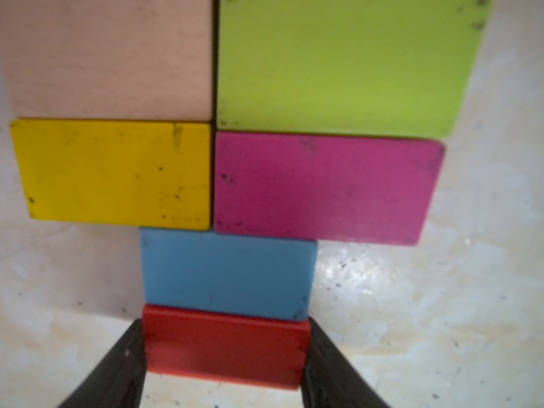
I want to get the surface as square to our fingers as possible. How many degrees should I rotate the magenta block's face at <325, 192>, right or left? Turn it right by 5 degrees
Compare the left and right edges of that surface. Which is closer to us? Left
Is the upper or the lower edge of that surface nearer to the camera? Upper
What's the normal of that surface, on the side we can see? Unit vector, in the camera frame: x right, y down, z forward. x=0.12, y=0.31, z=-0.94
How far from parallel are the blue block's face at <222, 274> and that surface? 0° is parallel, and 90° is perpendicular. 1 degree
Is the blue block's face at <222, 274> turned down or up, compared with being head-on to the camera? Down
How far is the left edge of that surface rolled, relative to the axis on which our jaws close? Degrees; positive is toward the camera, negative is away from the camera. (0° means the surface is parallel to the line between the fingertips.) -6
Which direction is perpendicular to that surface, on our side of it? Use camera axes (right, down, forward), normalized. x=0.11, y=0.30, z=-0.95
